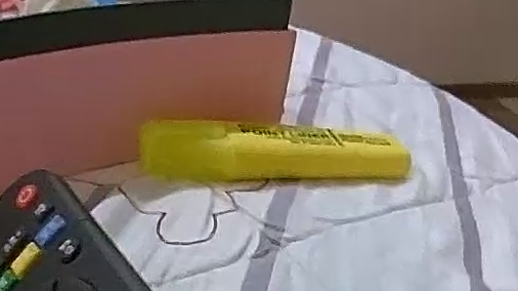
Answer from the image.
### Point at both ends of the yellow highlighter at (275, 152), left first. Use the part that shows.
(140, 152) and (410, 160)

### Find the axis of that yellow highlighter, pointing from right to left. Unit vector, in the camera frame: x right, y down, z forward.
x=-0.94, y=-0.01, z=-0.33

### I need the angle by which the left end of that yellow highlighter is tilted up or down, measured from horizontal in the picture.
up by 2 degrees

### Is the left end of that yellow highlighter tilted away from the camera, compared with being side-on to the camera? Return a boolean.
false

